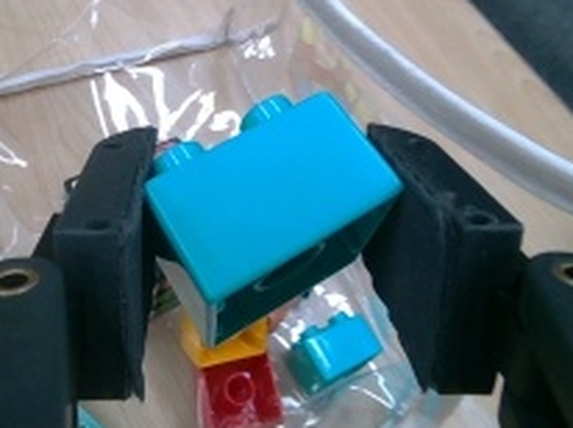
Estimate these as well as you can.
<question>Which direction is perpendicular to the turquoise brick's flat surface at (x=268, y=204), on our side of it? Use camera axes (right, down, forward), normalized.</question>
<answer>(0.12, -0.34, -0.93)</answer>
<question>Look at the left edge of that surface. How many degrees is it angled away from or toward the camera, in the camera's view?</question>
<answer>toward the camera by 6°</answer>
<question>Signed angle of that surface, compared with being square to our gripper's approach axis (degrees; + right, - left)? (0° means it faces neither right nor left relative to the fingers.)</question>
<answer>0</answer>
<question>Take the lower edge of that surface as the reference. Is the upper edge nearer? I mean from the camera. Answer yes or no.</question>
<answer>no</answer>
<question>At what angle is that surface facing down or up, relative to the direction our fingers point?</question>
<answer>up by 45°</answer>
